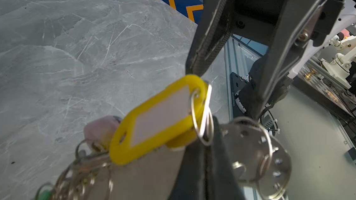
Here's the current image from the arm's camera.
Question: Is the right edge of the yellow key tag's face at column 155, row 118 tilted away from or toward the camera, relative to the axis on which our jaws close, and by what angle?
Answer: 30 deg toward

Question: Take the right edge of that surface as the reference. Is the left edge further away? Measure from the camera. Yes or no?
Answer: Yes

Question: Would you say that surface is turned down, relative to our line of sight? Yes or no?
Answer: No

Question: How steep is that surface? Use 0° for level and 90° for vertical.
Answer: 65 deg

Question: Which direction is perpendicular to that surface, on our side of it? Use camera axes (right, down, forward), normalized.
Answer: x=-0.56, y=-0.49, z=-0.66

